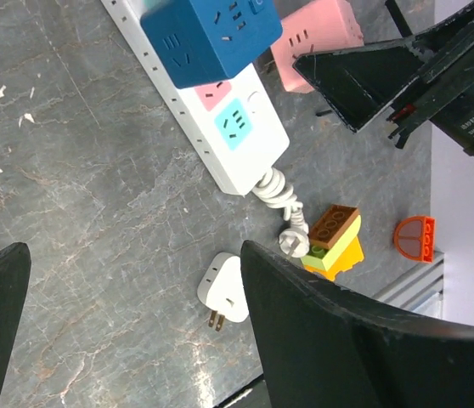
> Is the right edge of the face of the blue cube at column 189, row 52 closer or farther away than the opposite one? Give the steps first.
Normal (right, down, forward): (-0.59, 0.66, -0.46)
Result: Closer
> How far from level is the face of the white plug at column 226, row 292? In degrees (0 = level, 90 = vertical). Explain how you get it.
Normal (right, down, forward): (0.64, 0.20, -0.74)
Up: (0.70, 0.14, -0.70)
Result: 5°
